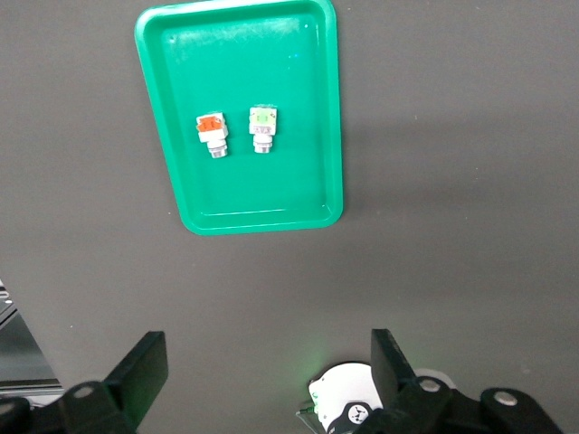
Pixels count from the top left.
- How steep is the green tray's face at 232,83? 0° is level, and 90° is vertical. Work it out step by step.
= Normal (right, down, forward): x=-0.04, y=0.43, z=-0.90
Up: x=-0.05, y=0.43, z=-0.90
Result: 0 degrees
